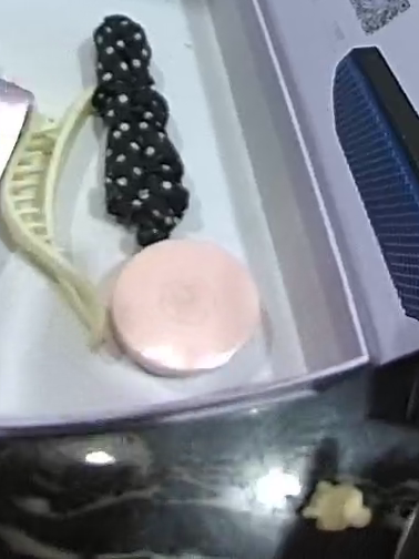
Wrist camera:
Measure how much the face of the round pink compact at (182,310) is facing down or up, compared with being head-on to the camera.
up by 14 degrees
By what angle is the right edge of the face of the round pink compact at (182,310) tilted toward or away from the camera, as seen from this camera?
away by 6 degrees
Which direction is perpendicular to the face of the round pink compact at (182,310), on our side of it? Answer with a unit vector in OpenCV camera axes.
(0.13, -0.29, -0.95)
